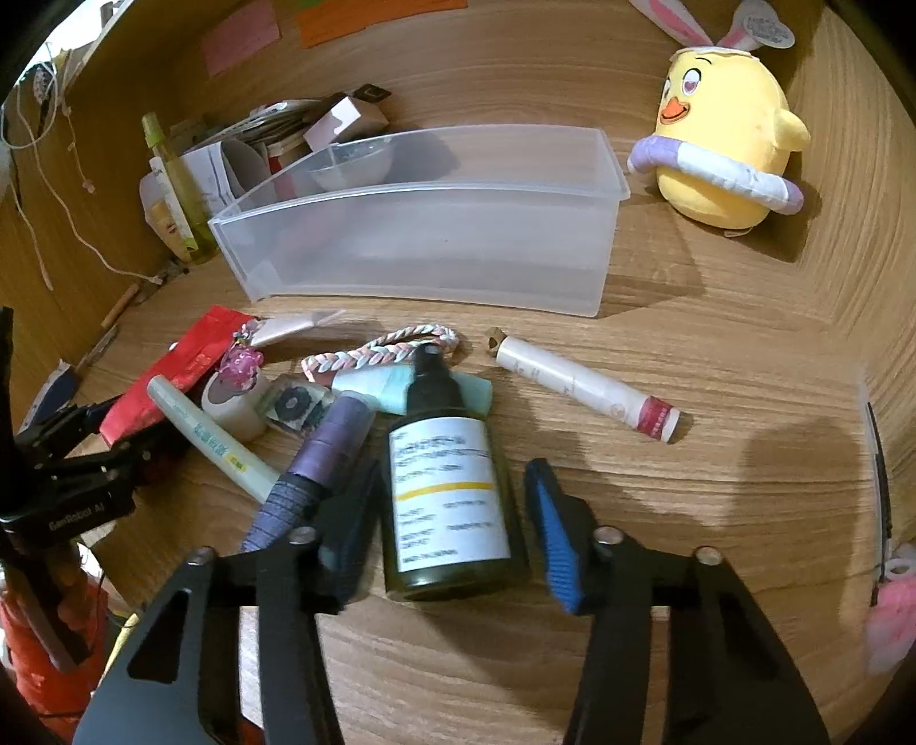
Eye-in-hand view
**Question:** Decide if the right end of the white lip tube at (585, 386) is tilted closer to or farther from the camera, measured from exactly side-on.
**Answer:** Closer to the camera.

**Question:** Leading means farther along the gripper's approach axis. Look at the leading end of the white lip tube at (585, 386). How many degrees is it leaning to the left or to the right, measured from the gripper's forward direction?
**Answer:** 52° to the left.

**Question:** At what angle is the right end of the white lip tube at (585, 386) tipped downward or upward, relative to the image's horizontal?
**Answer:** 25° downward.

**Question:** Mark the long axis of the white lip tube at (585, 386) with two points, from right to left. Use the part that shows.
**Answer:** (681, 433) and (487, 341)

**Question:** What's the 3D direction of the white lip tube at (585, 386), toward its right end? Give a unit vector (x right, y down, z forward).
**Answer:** x=0.77, y=0.39, z=-0.51

